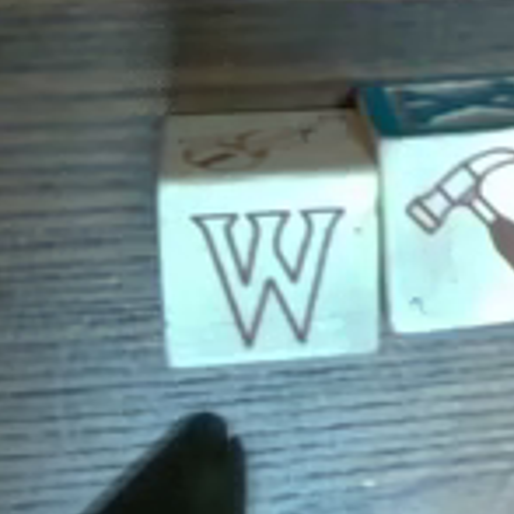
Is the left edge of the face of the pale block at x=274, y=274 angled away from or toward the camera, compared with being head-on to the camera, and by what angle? toward by 3 degrees
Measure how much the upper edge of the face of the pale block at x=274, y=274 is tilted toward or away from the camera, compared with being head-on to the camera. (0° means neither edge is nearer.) toward by 24 degrees
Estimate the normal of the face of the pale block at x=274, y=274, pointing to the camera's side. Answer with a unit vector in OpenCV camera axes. (0.03, 0.39, -0.92)
